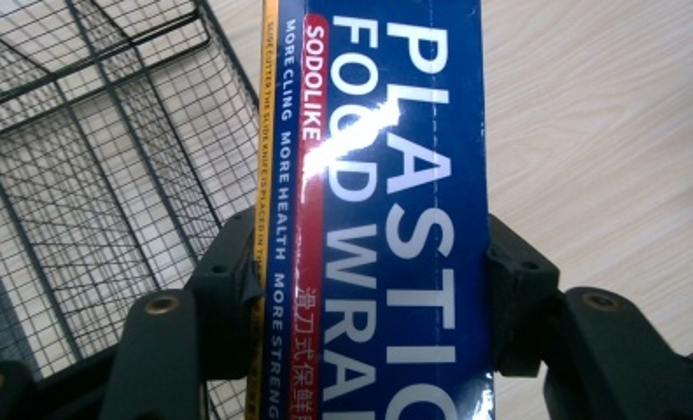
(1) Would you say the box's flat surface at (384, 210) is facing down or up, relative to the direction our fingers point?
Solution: Up
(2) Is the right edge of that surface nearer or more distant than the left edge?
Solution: More distant
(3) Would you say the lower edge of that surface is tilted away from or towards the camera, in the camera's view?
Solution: Towards the camera
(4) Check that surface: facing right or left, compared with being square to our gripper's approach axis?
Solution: Right
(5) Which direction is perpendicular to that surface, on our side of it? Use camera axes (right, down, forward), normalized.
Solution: (0.22, -0.16, -0.96)
